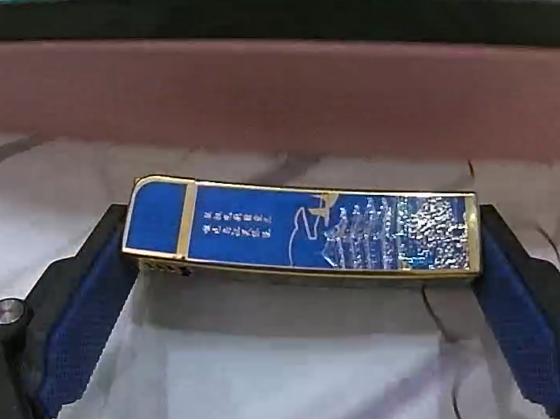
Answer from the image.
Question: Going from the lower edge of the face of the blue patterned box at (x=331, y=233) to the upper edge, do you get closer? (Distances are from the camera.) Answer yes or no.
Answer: No

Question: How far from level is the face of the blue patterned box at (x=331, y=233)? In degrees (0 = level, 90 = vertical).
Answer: 7 degrees

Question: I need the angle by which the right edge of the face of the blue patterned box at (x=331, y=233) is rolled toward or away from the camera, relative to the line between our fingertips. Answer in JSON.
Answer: {"direction": "away", "degrees": 1}

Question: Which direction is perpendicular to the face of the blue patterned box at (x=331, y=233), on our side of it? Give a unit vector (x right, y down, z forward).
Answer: [0.00, -0.37, -0.93]

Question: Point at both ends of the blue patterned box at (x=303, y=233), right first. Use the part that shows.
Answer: (x=480, y=239) and (x=125, y=214)

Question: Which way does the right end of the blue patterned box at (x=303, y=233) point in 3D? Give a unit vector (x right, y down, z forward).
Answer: [1.00, 0.08, -0.05]

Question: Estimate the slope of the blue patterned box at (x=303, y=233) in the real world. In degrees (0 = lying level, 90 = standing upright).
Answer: 6 degrees

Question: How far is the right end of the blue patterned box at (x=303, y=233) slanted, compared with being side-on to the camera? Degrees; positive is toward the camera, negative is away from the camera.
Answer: 0

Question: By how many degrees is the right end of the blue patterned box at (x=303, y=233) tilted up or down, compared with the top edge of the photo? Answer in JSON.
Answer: {"direction": "down", "degrees": 4}

